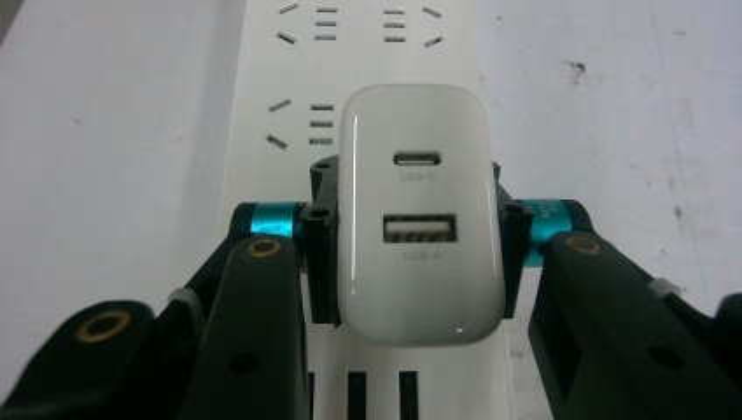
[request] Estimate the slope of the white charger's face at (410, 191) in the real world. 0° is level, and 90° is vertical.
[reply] 6°
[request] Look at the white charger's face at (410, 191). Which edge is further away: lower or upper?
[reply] The upper edge
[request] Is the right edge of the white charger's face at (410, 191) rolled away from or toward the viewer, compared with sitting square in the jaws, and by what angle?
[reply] 4° toward the viewer
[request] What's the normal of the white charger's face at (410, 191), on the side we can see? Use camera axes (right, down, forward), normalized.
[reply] x=-0.06, y=-0.36, z=-0.93
